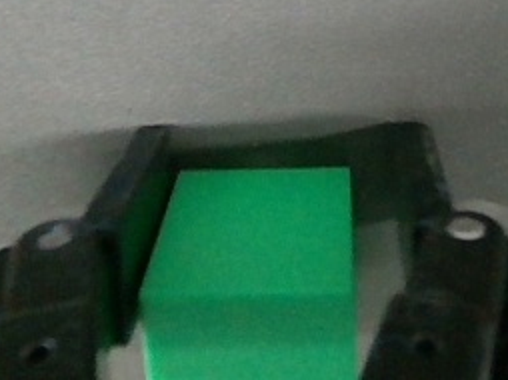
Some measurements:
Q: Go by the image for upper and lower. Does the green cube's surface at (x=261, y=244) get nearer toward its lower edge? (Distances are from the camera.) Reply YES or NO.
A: YES
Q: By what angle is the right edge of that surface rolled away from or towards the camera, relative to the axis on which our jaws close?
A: 2° towards
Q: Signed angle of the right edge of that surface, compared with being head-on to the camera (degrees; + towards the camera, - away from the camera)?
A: 9
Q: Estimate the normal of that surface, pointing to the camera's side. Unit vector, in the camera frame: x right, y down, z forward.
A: x=-0.10, y=-0.81, z=-0.58
